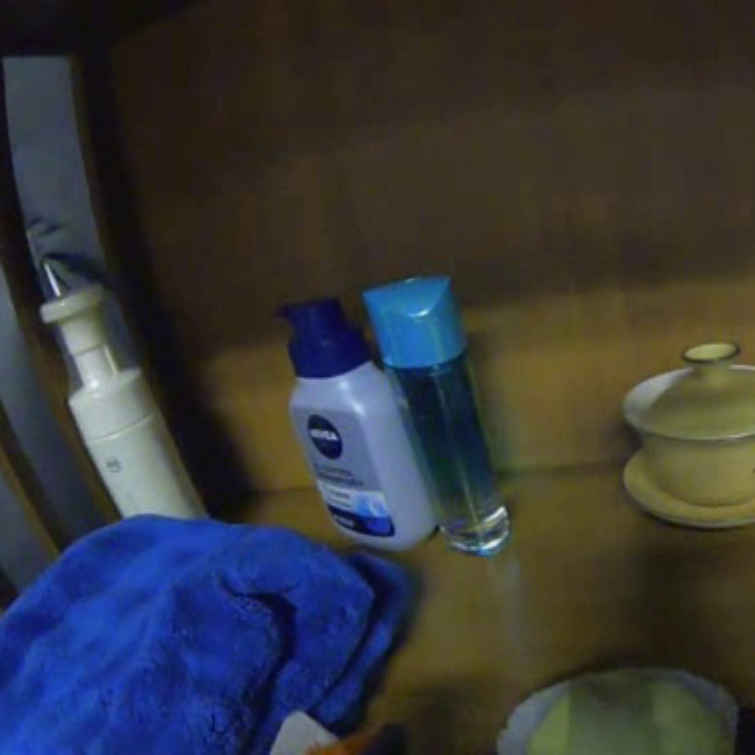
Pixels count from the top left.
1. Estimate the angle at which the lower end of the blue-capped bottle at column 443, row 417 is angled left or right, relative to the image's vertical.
right by 17°
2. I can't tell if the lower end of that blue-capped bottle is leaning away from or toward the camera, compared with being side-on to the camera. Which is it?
away
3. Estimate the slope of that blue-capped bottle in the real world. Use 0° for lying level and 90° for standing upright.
87°
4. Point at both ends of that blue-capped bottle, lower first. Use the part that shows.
column 486, row 554 and column 404, row 279
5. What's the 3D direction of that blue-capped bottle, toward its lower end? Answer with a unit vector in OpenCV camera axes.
(0.27, 0.90, 0.35)
